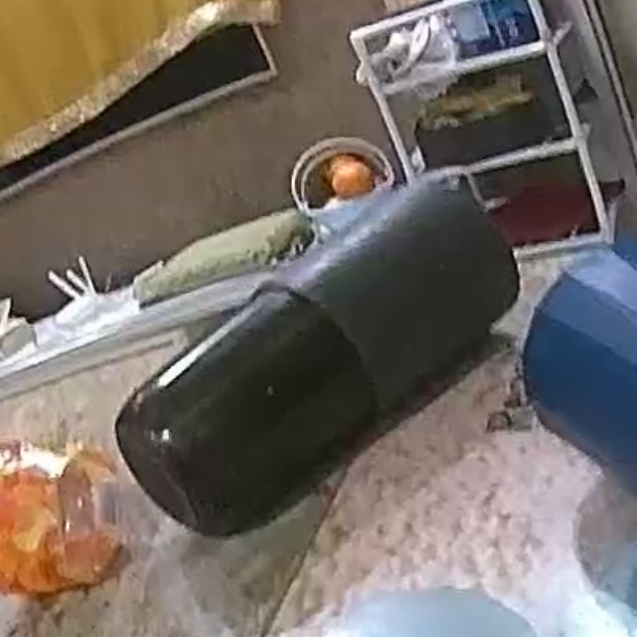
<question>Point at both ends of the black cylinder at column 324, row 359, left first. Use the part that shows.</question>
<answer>column 154, row 500 and column 501, row 226</answer>
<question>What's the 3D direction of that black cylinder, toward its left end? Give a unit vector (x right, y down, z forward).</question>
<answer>(-0.72, 0.56, -0.40)</answer>
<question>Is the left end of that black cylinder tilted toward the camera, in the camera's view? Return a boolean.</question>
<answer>true</answer>
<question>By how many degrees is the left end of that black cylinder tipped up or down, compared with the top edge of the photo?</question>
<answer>38 deg down</answer>
